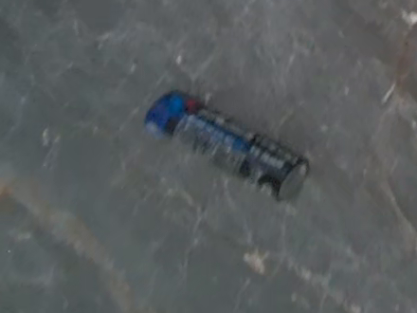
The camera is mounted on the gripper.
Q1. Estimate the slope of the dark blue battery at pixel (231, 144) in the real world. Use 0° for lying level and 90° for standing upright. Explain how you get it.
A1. Ends: left (155, 101); right (302, 185)
Axis, right to left (right, down, forward): x=-0.70, y=-0.48, z=0.53
Up: x=-0.69, y=0.33, z=-0.64
Result: 1 degree.

